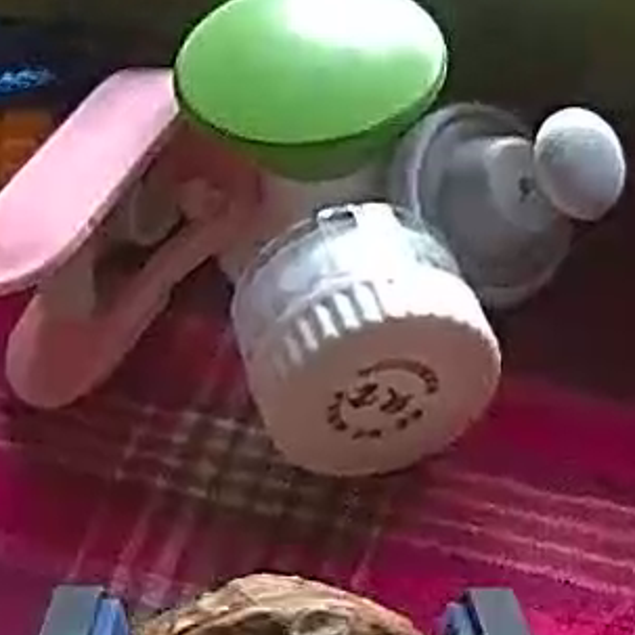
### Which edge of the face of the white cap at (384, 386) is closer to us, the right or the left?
the left edge

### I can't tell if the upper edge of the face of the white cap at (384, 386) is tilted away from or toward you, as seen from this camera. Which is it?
toward me

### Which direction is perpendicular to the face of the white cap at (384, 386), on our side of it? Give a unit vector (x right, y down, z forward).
(0.21, 0.67, -0.71)

